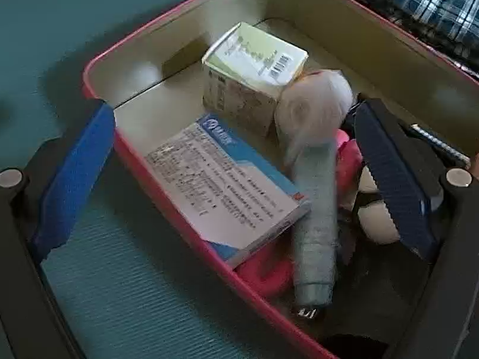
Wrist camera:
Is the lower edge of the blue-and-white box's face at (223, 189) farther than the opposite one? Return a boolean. false
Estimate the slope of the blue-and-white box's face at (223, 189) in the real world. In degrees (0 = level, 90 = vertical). 14 deg
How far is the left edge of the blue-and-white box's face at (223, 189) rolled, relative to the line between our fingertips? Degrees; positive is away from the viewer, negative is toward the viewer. 8
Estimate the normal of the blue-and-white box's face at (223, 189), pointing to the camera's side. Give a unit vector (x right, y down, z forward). x=-0.12, y=-0.50, z=-0.86
